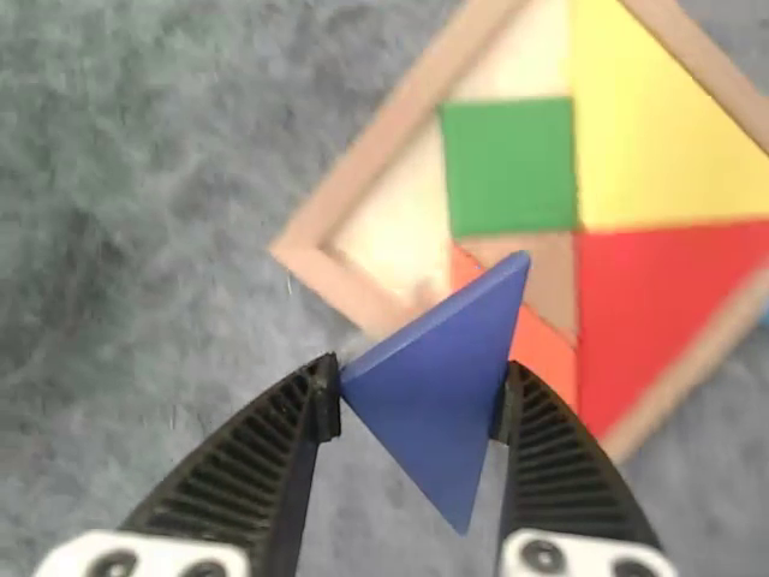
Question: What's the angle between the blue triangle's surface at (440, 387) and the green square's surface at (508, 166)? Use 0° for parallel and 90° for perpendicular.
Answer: 11°

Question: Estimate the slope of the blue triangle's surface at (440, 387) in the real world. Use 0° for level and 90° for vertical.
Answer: 8°

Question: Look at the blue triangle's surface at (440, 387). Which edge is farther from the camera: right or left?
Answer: Right

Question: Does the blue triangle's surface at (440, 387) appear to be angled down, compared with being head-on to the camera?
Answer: Yes

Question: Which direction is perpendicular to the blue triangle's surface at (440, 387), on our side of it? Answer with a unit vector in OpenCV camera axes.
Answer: x=0.09, y=0.32, z=-0.94

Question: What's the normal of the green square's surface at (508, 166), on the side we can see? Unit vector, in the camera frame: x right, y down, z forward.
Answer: x=0.00, y=0.16, z=-0.99

